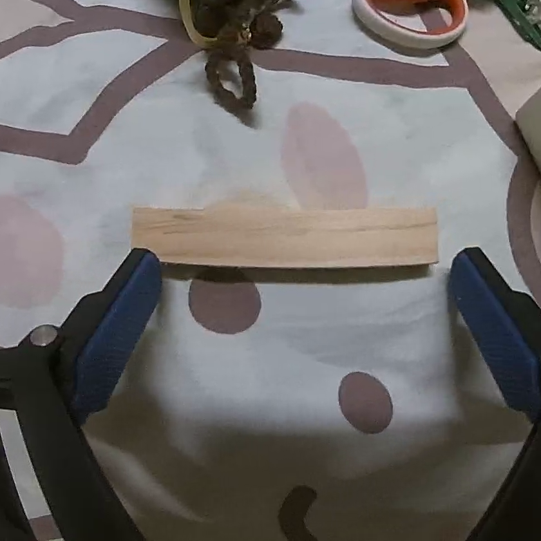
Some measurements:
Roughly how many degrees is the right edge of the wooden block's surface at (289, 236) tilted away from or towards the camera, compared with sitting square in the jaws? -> 0°
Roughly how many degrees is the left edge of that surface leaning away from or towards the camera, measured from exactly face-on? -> away by 1°
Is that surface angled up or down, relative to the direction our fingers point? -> up
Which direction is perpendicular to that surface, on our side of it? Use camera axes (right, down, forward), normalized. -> x=-0.06, y=-0.03, z=-1.00
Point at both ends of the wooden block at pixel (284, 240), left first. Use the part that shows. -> (131, 236) and (437, 234)
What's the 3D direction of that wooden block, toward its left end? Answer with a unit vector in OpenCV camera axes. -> x=-1.00, y=0.00, z=0.06
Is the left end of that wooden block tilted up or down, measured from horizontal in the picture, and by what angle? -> 0°
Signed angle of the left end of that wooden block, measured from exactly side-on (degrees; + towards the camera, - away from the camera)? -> -2
